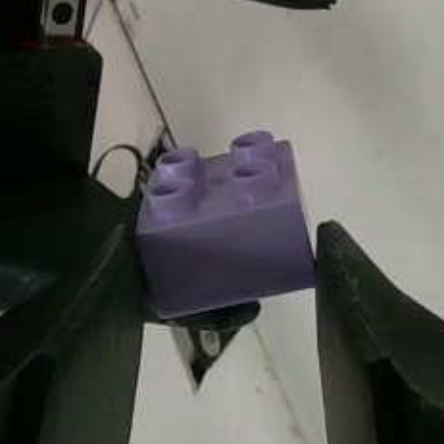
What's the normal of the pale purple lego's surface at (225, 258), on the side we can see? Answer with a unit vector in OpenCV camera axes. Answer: [-0.05, 0.48, -0.88]
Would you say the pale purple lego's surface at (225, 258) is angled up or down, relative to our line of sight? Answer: Down.
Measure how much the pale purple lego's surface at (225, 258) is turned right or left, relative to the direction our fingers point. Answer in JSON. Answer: {"direction": "none", "degrees": 0}
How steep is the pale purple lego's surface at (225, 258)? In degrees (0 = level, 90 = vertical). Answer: 58 degrees.
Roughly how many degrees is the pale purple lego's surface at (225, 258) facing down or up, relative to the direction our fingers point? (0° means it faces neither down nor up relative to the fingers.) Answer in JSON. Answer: {"direction": "up", "degrees": 27}
